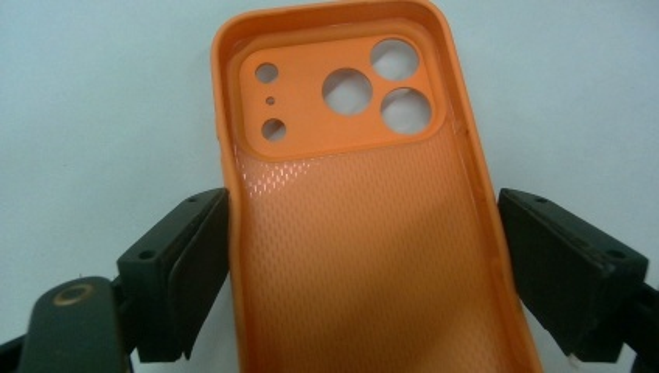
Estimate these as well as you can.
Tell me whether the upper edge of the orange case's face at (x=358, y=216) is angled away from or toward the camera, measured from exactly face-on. Away.
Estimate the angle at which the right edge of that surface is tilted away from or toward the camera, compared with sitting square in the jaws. 0 degrees.
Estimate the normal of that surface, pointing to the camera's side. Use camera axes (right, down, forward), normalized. [0.00, -0.24, -0.97]
